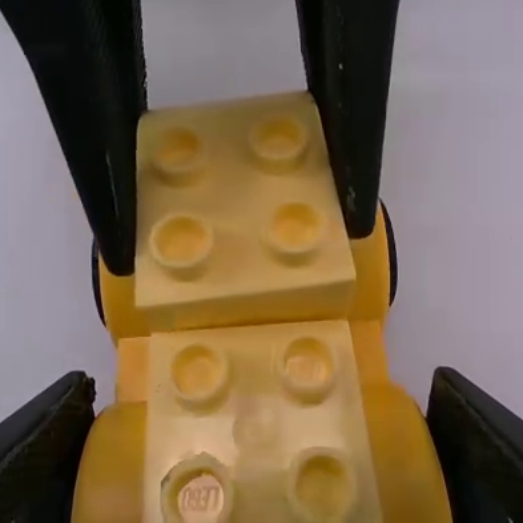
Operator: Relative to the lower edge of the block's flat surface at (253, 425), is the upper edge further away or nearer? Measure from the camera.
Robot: further away
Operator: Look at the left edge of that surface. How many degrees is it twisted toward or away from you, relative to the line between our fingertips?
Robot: away from me by 4 degrees
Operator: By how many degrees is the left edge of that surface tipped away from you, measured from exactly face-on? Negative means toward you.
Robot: 6
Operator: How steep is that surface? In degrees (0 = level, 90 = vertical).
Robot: 4 degrees
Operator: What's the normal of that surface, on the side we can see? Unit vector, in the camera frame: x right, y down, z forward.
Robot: [-0.08, -0.51, -0.86]
